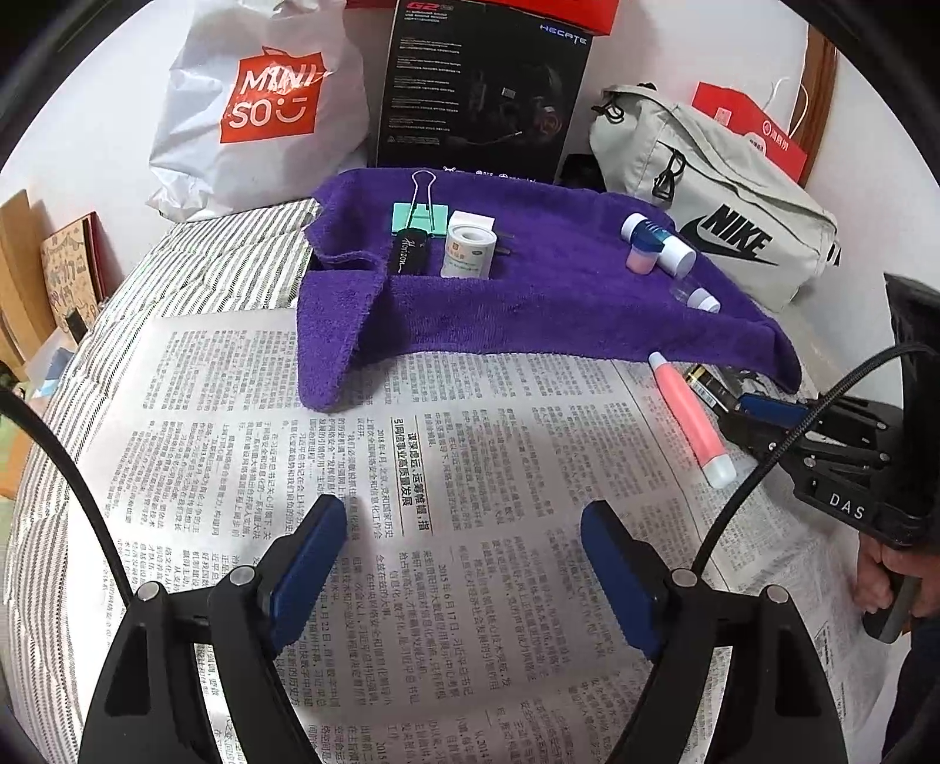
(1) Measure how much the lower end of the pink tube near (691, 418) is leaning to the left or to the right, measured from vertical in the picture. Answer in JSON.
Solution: {"direction": "right", "degrees": 30}
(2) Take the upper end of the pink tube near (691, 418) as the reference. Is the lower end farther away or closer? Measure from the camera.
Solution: closer
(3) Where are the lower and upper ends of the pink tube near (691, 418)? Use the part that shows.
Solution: (726, 486) and (651, 354)
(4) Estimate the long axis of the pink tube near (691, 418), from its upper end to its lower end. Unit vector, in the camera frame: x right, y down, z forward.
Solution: (0.17, 0.73, -0.67)
